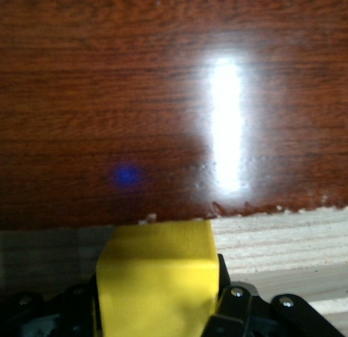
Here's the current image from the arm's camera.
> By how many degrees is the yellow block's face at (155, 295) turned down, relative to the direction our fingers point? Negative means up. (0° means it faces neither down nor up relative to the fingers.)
5
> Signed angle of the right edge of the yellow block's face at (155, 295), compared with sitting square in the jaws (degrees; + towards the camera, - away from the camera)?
-3
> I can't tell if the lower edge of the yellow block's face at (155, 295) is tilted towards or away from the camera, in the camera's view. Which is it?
away from the camera
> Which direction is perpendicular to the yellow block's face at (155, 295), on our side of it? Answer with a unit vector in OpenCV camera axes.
[0.02, 0.20, -0.98]
